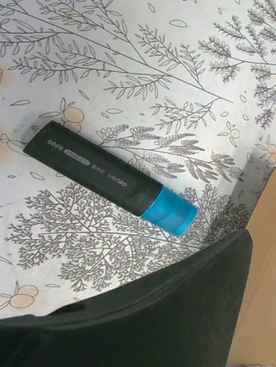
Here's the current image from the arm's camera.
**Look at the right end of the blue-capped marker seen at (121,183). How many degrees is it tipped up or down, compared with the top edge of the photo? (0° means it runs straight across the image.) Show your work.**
Ends: right (191,223); left (35,135)
Result: 30 degrees down.

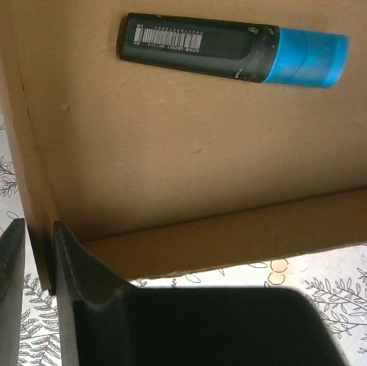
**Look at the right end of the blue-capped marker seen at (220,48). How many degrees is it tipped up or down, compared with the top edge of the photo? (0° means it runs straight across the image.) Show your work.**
Ends: right (346,66); left (120,34)
Result: 8 degrees down.

